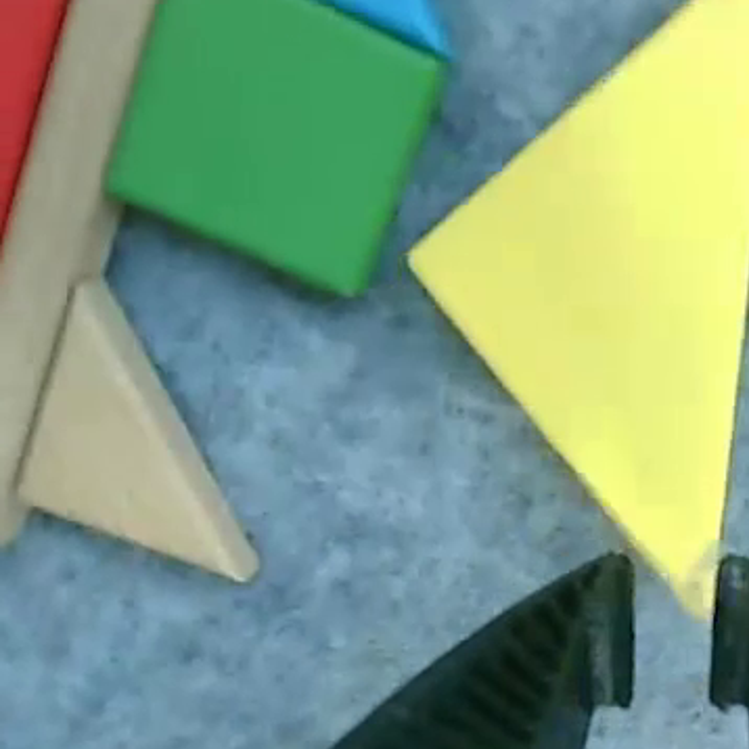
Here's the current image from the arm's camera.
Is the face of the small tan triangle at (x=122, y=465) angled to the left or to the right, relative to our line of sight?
to the left
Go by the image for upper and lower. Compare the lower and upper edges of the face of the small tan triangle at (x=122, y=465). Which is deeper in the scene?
the lower edge
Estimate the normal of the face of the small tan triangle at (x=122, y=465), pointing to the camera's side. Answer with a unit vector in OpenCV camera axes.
(-0.24, 0.20, -0.95)
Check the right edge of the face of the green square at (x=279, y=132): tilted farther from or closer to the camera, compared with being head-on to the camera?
closer to the camera
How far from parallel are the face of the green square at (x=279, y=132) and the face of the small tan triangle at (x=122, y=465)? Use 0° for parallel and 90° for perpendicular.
2°
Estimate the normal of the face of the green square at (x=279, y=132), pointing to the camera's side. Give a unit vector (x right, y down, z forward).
(-0.27, 0.21, -0.94)
